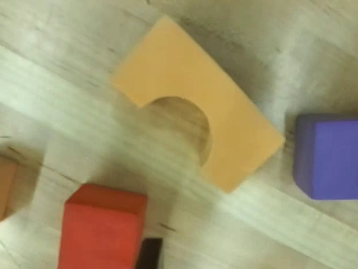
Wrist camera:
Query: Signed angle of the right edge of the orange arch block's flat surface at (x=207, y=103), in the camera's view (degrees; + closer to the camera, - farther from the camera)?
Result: 0
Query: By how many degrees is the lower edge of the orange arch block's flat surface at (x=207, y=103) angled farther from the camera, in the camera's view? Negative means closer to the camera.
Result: 4
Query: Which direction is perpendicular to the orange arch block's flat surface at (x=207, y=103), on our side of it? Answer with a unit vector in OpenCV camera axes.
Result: [-0.06, 0.13, -0.99]
